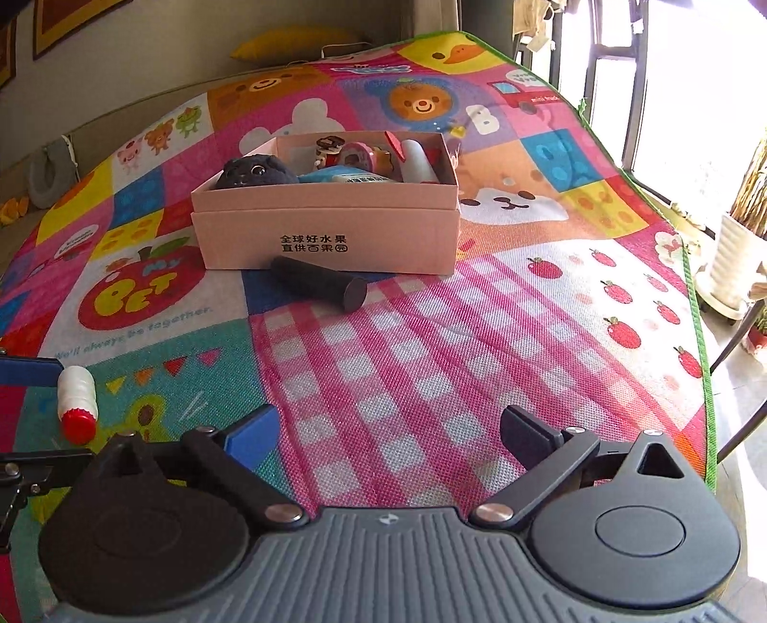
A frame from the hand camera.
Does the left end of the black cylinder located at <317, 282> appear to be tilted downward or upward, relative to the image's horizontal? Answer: up
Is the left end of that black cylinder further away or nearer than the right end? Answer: further away
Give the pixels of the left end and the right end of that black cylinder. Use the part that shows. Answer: <270, 265> and <364, 299>
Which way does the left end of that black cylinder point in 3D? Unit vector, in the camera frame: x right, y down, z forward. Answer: [-0.80, -0.30, 0.52]
